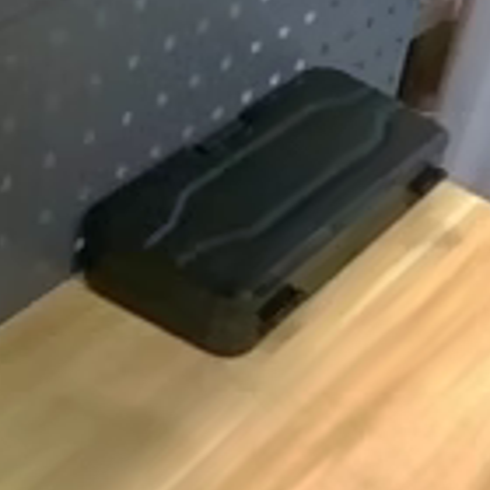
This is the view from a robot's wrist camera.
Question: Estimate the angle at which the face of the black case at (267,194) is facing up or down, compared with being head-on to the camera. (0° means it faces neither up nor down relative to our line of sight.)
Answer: 56 degrees up

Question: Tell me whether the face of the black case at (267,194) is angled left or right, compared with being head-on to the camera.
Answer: right

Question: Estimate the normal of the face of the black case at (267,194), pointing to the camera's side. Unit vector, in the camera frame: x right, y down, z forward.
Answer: (0.21, -0.79, -0.58)

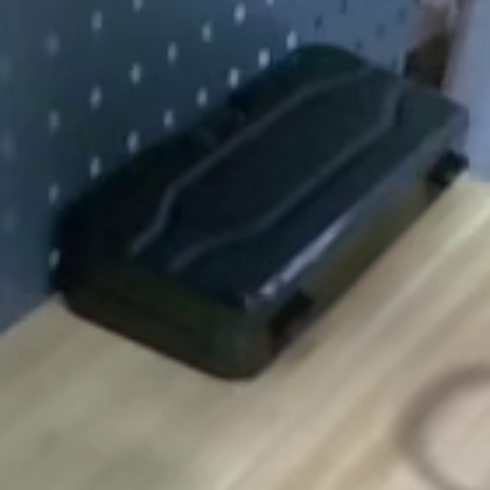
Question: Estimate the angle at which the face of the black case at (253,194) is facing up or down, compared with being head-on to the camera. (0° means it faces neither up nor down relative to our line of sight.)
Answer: 58 degrees up

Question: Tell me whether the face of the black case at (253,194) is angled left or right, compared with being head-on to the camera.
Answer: right

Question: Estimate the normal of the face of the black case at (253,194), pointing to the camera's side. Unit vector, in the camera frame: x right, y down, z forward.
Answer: (0.16, -0.82, -0.55)

